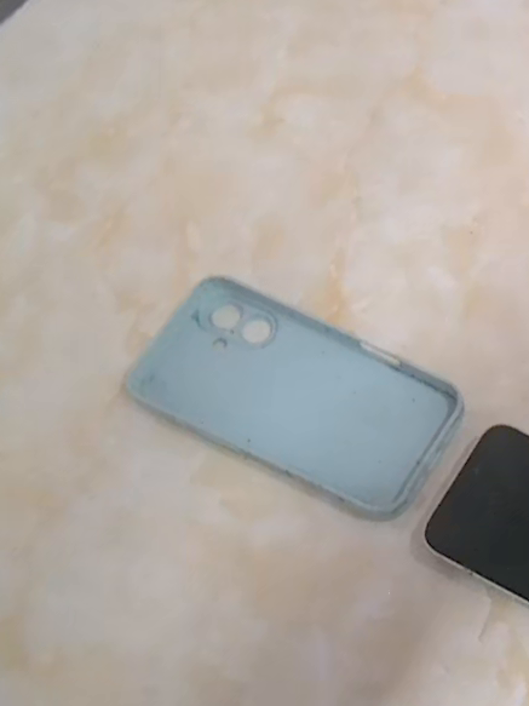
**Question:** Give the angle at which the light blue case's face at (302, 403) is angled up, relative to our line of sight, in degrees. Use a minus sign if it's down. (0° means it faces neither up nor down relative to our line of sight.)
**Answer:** 34

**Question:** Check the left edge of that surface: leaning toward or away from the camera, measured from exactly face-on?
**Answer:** away from the camera

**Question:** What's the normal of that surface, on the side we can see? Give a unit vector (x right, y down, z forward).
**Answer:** x=-0.31, y=-0.57, z=-0.76

